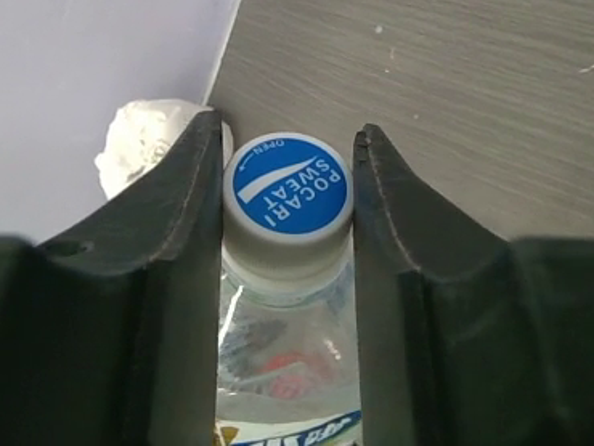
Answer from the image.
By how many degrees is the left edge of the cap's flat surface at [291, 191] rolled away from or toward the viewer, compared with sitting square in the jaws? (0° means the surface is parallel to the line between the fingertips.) toward by 4 degrees
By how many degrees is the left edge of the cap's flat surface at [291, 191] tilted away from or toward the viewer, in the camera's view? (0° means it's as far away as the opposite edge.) toward by 5 degrees
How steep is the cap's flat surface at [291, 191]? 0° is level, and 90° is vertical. 56 degrees
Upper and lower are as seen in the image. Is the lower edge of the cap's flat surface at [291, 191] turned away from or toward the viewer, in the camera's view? toward
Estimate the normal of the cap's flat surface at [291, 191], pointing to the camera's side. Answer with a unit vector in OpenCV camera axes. [0.08, -0.53, -0.85]
